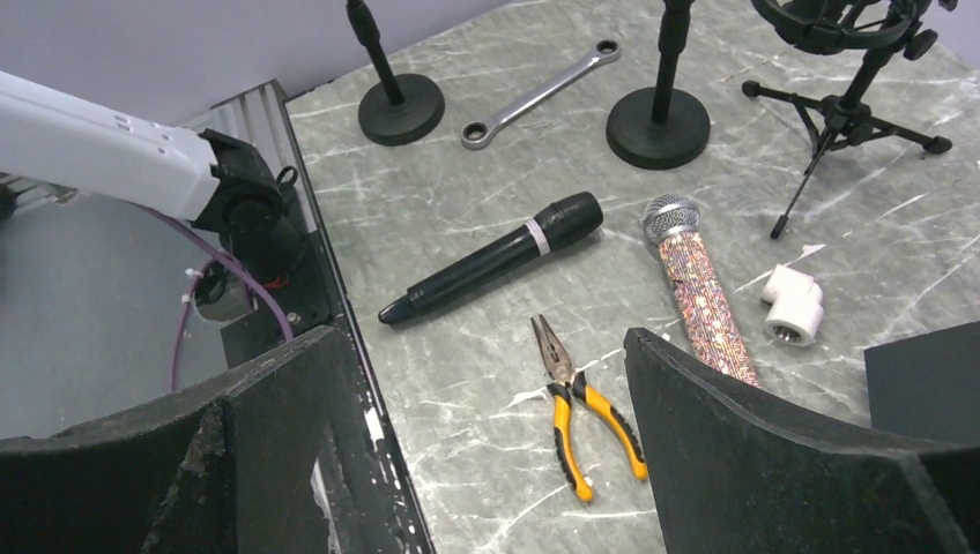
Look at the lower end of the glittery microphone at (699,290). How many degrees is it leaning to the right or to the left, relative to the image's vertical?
22 degrees right
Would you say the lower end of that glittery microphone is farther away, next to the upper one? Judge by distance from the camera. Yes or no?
no
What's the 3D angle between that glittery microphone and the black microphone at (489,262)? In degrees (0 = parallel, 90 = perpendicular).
76 degrees
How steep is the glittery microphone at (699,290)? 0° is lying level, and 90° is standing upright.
2 degrees
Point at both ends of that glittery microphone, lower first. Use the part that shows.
(740,390) and (660,196)
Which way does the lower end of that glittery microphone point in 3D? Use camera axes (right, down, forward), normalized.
[0.18, 0.87, -0.45]
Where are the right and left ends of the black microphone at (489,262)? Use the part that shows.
(599,205) and (379,320)
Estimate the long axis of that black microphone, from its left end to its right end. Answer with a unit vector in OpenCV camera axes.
[0.89, -0.46, -0.01]
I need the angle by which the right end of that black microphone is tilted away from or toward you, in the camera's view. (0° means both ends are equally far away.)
0 degrees
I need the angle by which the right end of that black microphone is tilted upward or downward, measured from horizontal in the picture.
28 degrees up
